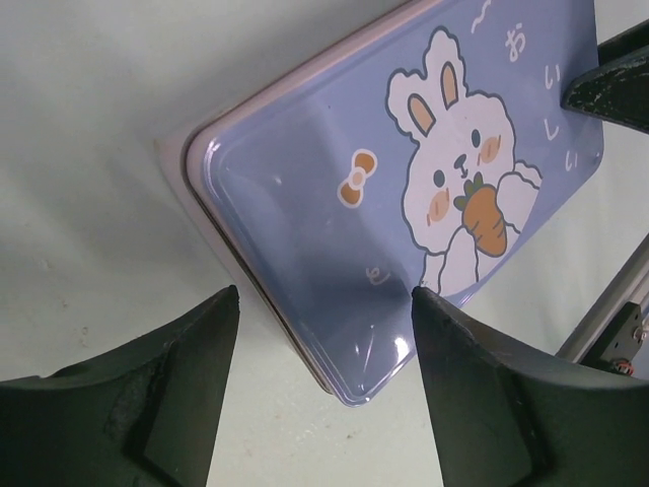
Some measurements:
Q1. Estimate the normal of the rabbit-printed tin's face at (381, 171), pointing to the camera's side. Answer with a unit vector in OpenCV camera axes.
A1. (0.50, 0.21, -0.84)

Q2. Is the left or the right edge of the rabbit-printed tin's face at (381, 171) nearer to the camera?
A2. the left edge

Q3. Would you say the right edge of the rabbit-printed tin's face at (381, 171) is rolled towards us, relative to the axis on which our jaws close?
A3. no

